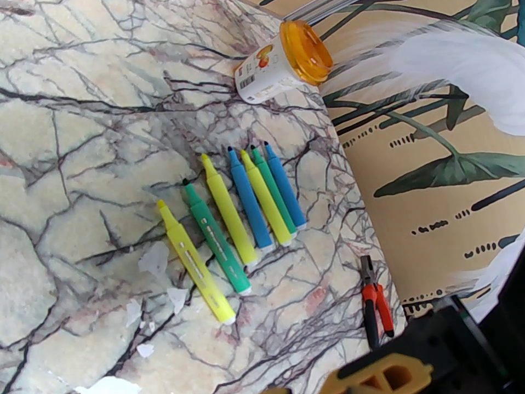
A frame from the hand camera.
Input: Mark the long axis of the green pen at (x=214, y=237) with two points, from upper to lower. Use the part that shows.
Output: (x=185, y=178) and (x=246, y=294)
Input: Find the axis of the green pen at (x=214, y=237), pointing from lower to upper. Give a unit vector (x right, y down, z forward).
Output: x=-0.44, y=-0.89, z=-0.09
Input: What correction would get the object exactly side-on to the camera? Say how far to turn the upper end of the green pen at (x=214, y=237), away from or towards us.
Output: Turn it away from us by 7°
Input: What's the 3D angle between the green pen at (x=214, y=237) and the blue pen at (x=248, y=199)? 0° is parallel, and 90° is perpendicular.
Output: 12°
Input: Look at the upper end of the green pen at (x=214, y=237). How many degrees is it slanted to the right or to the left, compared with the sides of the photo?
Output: Left by 28°
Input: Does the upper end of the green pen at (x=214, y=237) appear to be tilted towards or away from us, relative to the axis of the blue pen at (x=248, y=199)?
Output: Towards
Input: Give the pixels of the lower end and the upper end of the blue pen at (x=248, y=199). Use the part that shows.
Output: (x=268, y=251) and (x=229, y=146)
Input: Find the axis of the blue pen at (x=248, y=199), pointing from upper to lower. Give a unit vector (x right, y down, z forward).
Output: x=0.35, y=0.93, z=-0.09
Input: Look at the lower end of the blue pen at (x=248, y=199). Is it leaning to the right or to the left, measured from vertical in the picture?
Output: Right
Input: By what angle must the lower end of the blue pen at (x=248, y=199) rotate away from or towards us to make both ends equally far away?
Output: Turn it away from us by 6°
